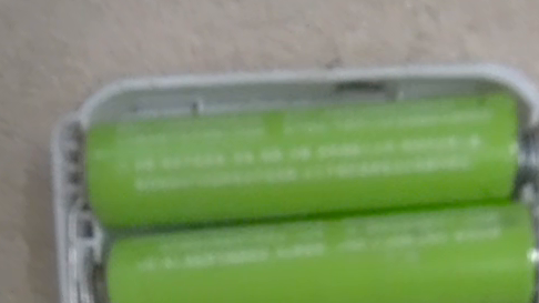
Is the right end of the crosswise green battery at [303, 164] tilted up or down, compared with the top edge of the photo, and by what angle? Up by 6 deg.
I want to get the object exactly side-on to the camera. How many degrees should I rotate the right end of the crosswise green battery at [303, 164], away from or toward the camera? Turn it away from the camera by 4 deg.
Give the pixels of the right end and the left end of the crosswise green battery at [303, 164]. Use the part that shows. [522, 142] and [86, 187]
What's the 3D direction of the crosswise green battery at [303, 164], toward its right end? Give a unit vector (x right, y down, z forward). x=0.99, y=-0.10, z=-0.11
